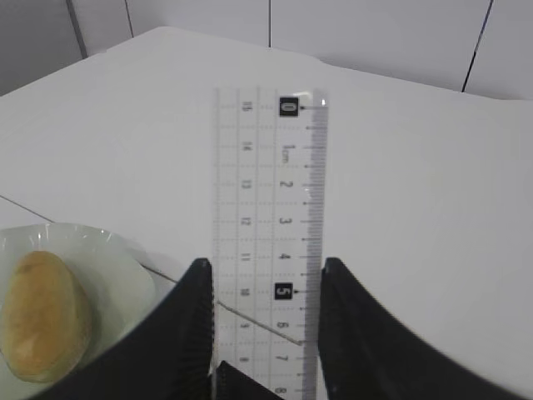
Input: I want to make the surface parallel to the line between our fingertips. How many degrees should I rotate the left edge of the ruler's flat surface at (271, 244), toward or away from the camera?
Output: Turn it 4 degrees toward the camera
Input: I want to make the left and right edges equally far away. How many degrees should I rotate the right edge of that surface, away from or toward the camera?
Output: Turn it 2 degrees away from the camera
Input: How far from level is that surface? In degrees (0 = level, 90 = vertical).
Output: 61 degrees
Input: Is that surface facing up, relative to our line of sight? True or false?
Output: False
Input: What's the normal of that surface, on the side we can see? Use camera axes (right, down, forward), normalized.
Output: (-0.05, 0.22, -0.97)
